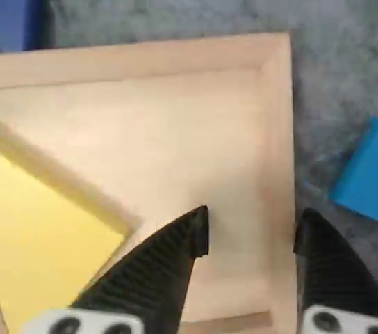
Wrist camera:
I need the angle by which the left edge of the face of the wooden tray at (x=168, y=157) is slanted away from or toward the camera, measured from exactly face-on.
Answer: away from the camera by 8°
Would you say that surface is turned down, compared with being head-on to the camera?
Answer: yes
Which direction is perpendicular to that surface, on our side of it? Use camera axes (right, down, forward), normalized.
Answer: [-0.07, 0.25, -0.97]
